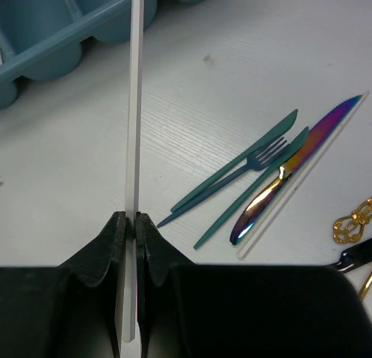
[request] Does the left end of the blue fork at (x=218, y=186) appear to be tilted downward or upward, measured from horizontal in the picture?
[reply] Downward.
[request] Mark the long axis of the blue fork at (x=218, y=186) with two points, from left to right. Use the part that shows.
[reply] (x=157, y=226) and (x=286, y=141)
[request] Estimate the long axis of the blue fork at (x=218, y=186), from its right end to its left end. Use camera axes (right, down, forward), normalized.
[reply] [-0.83, 0.56, -0.01]
